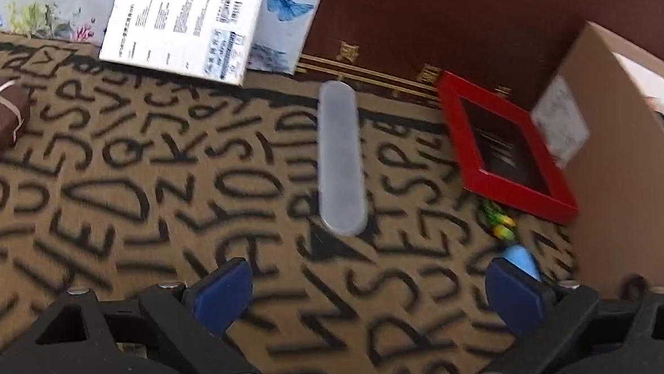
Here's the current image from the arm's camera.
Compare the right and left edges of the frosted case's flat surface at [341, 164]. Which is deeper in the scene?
right
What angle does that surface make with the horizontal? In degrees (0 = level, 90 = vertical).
5 degrees
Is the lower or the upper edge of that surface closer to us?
lower
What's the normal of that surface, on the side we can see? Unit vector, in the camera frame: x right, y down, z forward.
x=0.29, y=-0.59, z=-0.75
